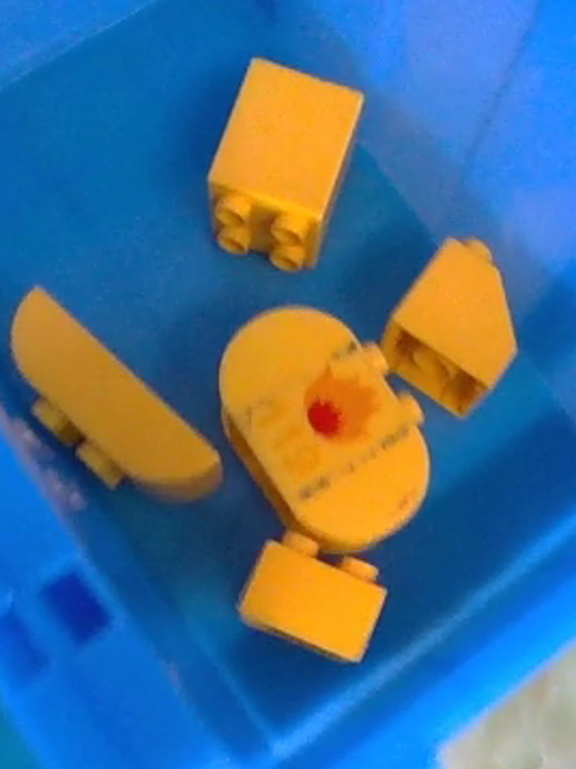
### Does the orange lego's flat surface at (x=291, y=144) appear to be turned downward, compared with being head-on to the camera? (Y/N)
N

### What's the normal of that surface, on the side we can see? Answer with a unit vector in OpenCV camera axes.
[0.06, -0.29, -0.96]

